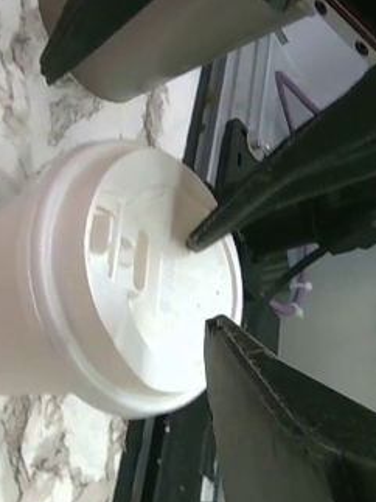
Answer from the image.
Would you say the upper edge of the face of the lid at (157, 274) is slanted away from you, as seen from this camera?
yep
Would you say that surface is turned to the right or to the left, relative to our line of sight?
right
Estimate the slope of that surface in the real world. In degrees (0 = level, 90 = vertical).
5 degrees
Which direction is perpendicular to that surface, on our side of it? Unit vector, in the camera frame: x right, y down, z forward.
(0.78, -0.21, -0.58)
